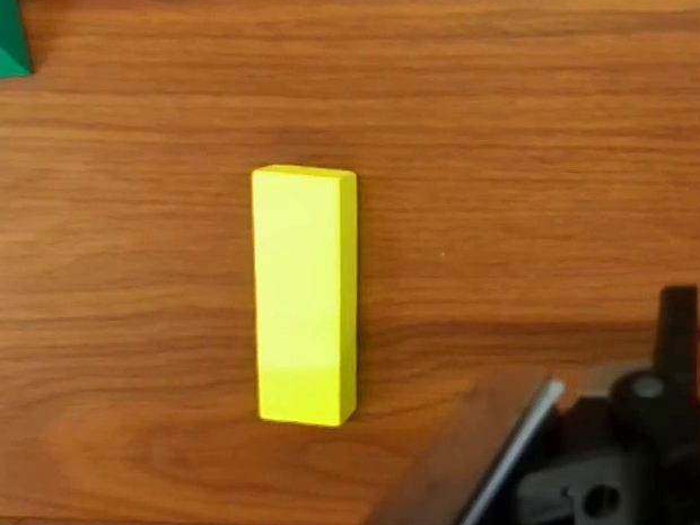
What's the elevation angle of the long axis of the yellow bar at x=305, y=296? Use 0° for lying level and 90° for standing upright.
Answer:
0°.
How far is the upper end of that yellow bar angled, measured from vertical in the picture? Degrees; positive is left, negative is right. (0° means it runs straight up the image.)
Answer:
3
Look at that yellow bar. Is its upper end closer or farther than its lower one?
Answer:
Closer.
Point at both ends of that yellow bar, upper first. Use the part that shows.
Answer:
x=298, y=165 and x=312, y=429
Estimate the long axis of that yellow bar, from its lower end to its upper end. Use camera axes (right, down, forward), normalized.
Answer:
[-0.04, -0.96, -0.28]
